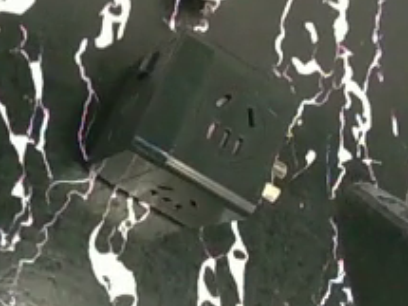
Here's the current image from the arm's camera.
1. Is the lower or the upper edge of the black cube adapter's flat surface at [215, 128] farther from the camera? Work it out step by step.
Normal (right, down, forward): [0.45, -0.16, -0.88]
Result: Upper
